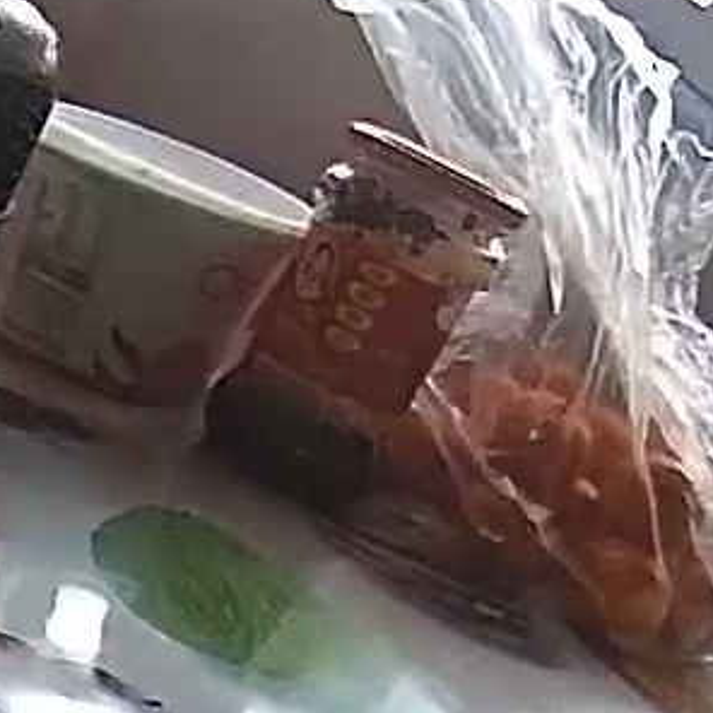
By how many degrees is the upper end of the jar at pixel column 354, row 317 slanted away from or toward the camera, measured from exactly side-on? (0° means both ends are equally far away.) 11° toward the camera.
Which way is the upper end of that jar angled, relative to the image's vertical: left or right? Right.
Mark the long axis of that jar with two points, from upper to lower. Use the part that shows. column 438, row 154 and column 270, row 483
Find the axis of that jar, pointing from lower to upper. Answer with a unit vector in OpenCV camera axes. [0.44, -0.87, -0.20]
